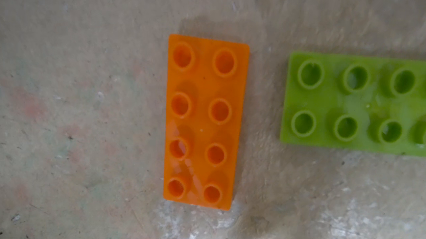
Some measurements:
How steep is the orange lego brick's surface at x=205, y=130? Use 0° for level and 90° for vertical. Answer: 1°.
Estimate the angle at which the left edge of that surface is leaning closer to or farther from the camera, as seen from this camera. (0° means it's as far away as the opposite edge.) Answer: Farther by 14°.
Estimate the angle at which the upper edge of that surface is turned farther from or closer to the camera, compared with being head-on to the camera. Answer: Closer by 3°.
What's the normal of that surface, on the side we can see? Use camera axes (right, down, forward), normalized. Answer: (-0.22, 0.01, -0.98)
